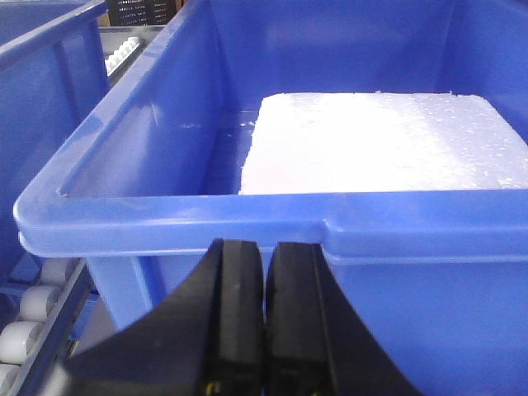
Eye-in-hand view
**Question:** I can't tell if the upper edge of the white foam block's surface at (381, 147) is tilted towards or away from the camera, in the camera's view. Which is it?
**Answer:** Away

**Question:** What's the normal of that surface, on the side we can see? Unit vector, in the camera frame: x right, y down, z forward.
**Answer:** [-0.01, -0.81, -0.58]

